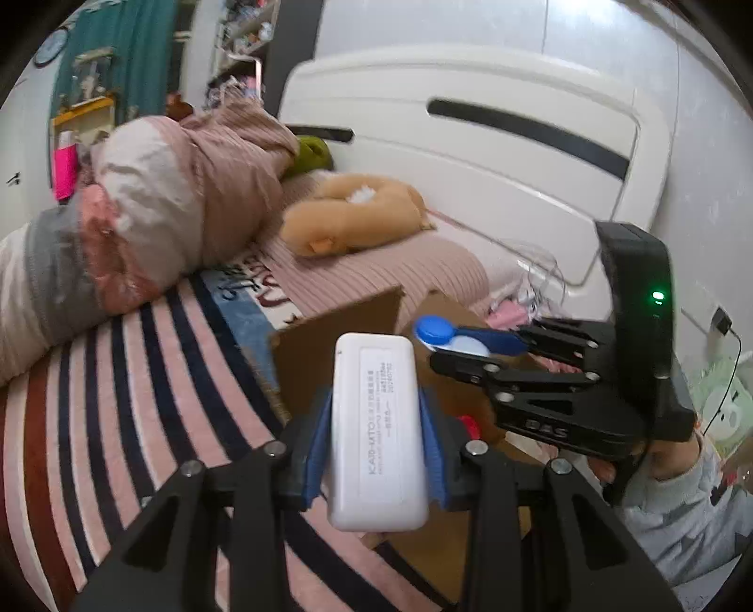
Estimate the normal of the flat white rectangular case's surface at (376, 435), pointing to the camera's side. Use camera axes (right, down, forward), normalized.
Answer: [0.14, -0.68, -0.72]
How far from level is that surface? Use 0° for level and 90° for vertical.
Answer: 11 degrees
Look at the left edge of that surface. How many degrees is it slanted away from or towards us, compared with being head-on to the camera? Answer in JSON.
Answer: {"direction": "towards", "degrees": 8}
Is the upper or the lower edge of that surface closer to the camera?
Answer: Lower
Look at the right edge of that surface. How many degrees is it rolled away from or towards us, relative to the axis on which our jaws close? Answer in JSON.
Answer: {"direction": "away", "degrees": 7}
